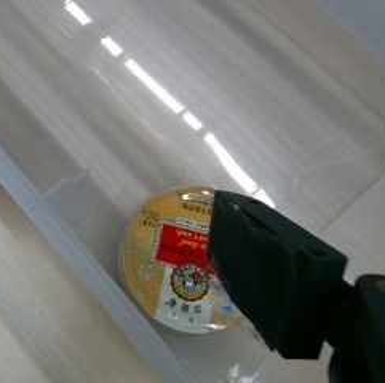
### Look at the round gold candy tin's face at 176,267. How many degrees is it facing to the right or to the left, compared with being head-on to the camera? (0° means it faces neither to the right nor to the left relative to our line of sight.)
right by 11 deg

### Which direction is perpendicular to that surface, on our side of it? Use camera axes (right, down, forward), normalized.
x=0.23, y=-0.19, z=-0.95

